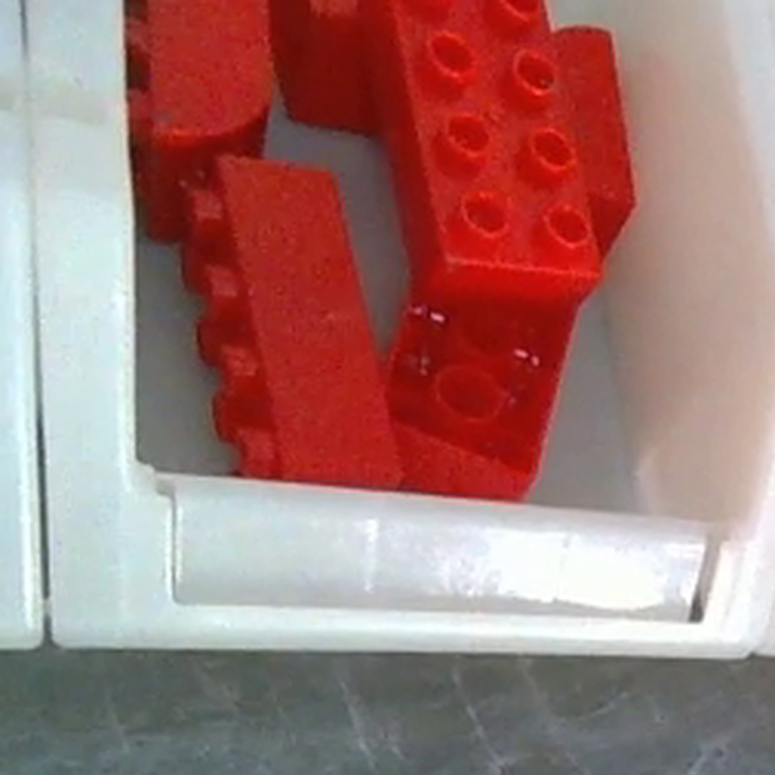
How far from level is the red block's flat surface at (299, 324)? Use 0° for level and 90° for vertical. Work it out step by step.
Normal (right, down, forward): (0.21, -0.51, -0.83)
Up: (0.21, -0.53, -0.82)
Result: 1°

